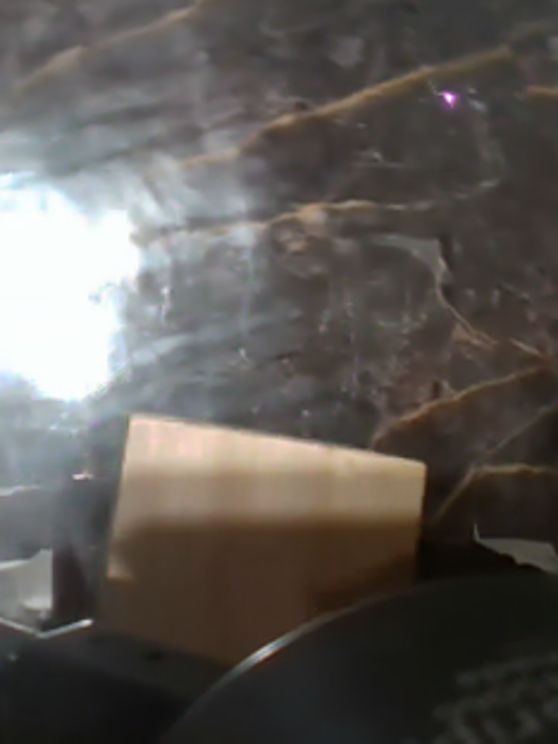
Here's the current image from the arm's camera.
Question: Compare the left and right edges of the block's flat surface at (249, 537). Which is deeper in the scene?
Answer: Right

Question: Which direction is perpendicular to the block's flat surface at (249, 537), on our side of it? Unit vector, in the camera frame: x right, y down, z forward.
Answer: [0.17, -0.04, -0.98]

